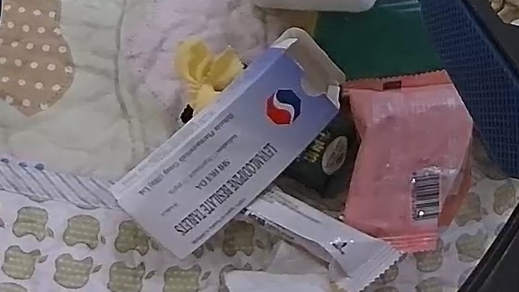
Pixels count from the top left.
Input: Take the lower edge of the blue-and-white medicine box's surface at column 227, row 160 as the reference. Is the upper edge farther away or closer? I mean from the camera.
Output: closer
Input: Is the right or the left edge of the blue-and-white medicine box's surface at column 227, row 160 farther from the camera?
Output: the right edge
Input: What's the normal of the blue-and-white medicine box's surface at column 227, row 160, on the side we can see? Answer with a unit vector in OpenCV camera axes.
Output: x=0.39, y=0.14, z=-0.91
